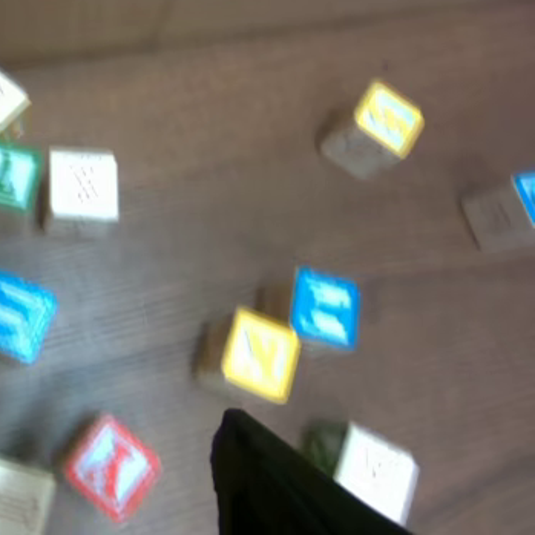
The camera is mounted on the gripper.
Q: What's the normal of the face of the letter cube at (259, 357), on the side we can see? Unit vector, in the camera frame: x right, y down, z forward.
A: [0.48, -0.19, -0.85]
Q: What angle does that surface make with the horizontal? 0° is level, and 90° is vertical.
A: 2 degrees.
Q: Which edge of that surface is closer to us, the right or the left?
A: Left.
